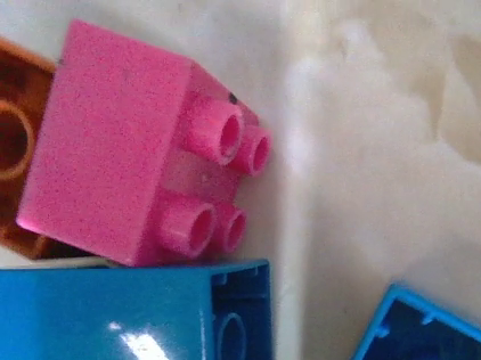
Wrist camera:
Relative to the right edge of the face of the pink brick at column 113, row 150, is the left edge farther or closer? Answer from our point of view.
farther
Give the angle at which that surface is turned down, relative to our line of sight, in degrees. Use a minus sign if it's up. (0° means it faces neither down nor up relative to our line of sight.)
-9
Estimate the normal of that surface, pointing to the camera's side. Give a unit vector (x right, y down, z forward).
[-0.36, -0.10, -0.93]
